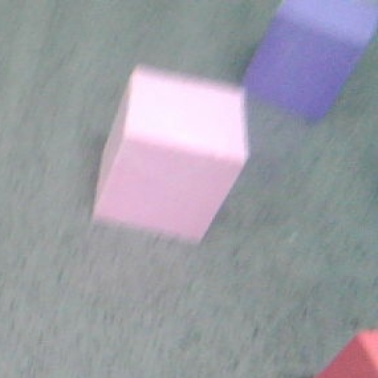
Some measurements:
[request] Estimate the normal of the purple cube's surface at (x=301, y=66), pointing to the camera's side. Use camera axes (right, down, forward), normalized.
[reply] [-0.32, 0.52, -0.79]
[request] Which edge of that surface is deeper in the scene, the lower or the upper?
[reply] lower
